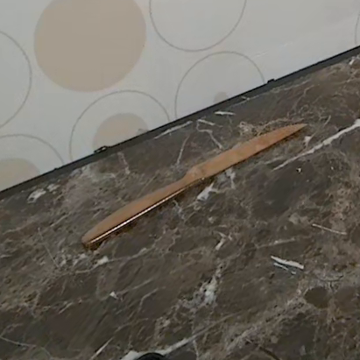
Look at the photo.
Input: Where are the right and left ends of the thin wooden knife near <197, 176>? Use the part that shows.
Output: <303, 119> and <81, 239>
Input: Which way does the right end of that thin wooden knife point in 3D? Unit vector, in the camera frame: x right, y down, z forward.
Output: (0.89, -0.42, 0.18)
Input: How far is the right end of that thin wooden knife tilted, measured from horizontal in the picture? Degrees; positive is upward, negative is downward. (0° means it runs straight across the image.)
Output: 28
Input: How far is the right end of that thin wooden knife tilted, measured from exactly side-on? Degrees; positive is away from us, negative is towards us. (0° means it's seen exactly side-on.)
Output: 12
